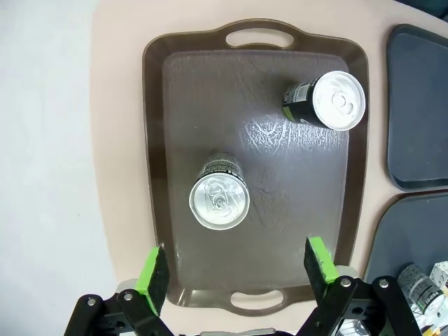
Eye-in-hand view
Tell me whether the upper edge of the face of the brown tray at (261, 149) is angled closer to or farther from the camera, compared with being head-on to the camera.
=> Closer to the camera.
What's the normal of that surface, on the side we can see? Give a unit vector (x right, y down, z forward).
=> (-0.01, 0.22, -0.97)
